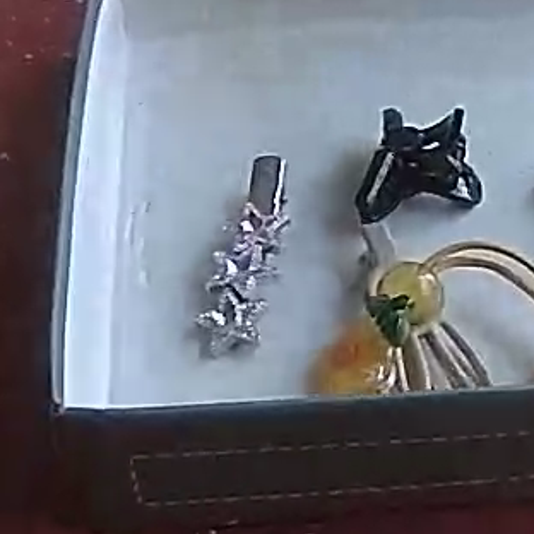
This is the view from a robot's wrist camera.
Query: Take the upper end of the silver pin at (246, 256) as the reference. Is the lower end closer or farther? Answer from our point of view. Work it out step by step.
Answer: Ends: lower (214, 356); upper (279, 156)
Axis, upper to lower (right, down, forward): [-0.22, 0.72, -0.66]
Result: closer
